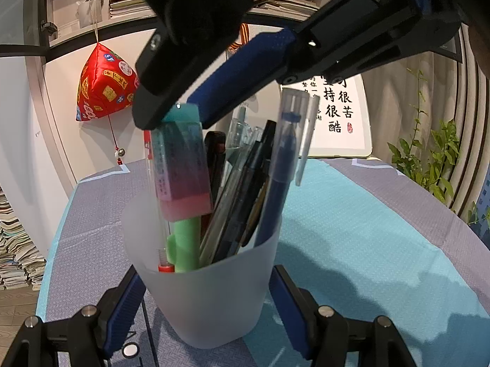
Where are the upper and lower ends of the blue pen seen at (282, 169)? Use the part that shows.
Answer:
(297, 89) and (261, 247)
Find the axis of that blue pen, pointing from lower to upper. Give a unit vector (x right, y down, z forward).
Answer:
[0.16, -0.91, -0.39]
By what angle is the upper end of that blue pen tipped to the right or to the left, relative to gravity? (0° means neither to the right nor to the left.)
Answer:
8 degrees to the right
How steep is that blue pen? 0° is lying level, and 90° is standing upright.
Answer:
78 degrees
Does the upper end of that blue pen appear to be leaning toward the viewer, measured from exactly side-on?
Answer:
yes
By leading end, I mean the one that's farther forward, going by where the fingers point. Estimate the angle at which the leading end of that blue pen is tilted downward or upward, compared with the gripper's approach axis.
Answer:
73 degrees downward
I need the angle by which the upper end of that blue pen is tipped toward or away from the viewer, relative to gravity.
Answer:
9 degrees away from the viewer
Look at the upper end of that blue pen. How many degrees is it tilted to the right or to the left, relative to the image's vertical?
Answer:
13 degrees to the right
